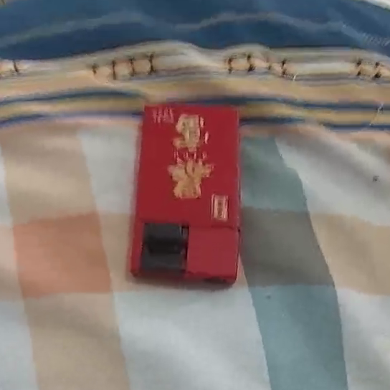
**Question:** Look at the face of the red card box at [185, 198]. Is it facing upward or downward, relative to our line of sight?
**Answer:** upward

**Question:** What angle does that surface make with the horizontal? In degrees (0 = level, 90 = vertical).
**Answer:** 3°

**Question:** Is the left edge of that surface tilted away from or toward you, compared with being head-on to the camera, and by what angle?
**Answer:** 6° toward me

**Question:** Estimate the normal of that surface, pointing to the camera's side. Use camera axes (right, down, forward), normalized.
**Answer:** x=0.11, y=-0.43, z=-0.89

